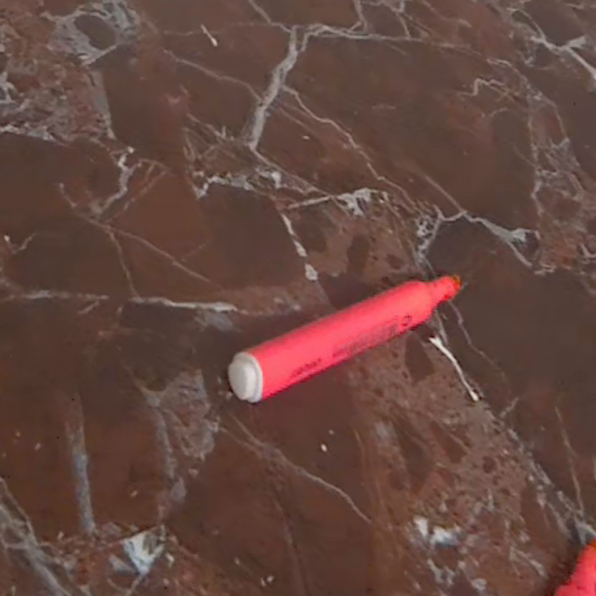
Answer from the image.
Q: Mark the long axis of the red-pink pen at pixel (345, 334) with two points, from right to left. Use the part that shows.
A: (457, 280) and (231, 387)
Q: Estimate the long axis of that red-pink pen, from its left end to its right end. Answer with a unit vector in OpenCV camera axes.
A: x=0.73, y=-0.28, z=0.62
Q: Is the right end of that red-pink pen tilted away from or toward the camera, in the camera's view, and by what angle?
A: away by 41°
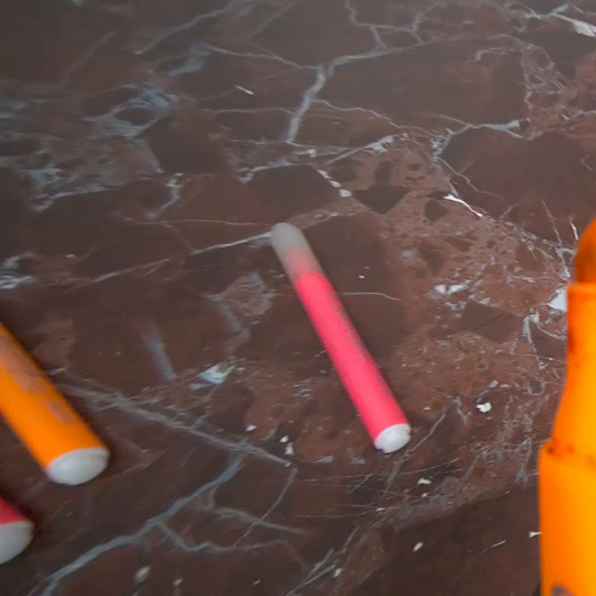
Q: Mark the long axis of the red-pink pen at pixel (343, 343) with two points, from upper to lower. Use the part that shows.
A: (278, 224) and (399, 448)
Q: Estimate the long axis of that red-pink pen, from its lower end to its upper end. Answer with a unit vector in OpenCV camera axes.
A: x=-0.30, y=-0.69, z=0.66
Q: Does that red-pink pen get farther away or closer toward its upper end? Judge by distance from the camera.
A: farther away
